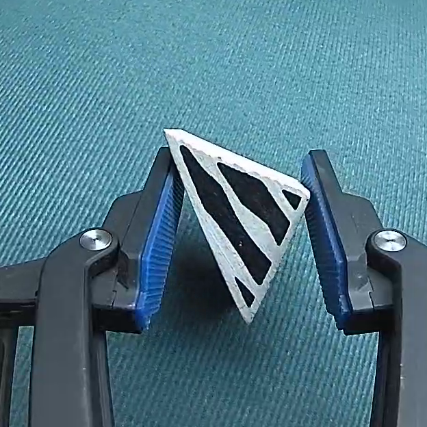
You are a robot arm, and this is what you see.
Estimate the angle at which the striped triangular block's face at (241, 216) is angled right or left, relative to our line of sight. Left by 12 degrees.
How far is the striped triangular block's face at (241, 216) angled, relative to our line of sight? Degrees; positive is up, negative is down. -8
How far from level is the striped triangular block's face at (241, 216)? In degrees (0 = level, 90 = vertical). 32 degrees.
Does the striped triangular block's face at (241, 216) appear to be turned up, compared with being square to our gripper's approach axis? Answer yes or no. Yes.
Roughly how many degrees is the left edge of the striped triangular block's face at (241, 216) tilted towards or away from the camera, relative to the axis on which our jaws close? Away by 13 degrees.
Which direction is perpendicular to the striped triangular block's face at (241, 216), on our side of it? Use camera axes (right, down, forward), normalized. [-0.27, 0.13, -0.95]
